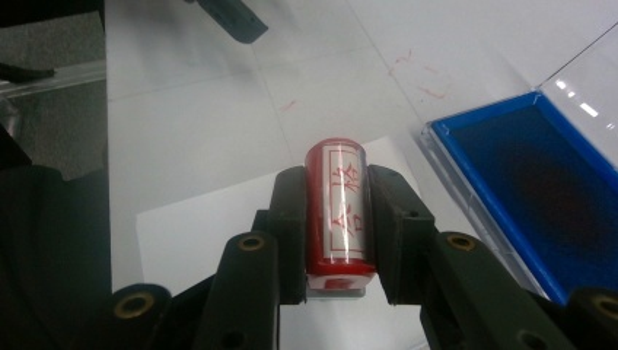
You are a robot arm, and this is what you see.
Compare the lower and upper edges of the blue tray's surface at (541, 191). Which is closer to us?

the lower edge

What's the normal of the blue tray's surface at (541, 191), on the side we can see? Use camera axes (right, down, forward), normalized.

[0.04, -0.49, -0.87]

